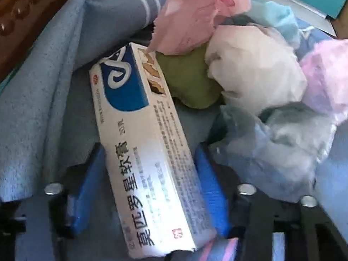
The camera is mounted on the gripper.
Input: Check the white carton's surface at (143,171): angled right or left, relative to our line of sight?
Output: left
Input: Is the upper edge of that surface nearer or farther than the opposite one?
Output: farther
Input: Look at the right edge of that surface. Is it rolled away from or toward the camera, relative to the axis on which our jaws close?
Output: toward the camera
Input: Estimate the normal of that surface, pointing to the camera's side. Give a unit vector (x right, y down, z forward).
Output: x=-0.28, y=-0.32, z=-0.90
